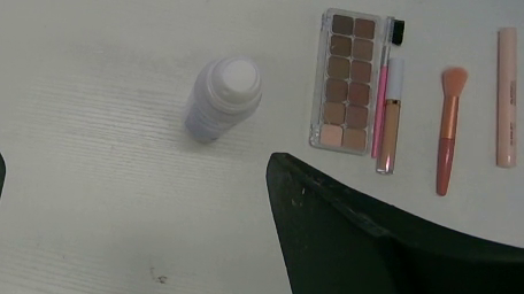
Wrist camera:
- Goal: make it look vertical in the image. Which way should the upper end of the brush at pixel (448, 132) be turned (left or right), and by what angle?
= Turn it left by 6 degrees
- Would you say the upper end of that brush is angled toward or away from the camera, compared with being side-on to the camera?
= Away
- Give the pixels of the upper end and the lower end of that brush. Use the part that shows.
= (454, 68) and (441, 195)
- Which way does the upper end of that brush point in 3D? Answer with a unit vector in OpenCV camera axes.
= (0.18, -0.97, 0.15)
